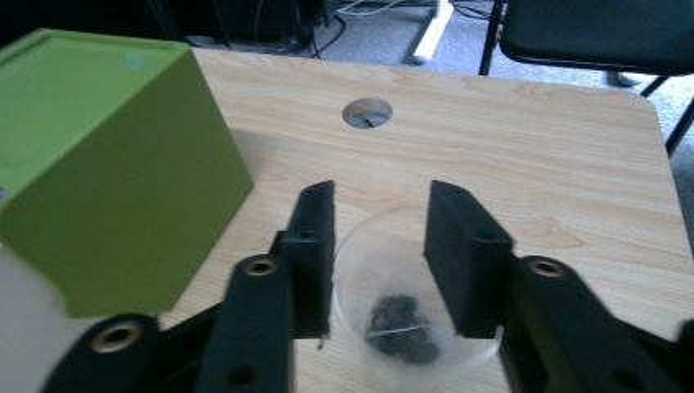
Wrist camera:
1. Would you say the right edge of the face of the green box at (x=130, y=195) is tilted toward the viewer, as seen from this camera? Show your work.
Normal (right, down, forward): [0.93, 0.20, -0.30]
Result: no
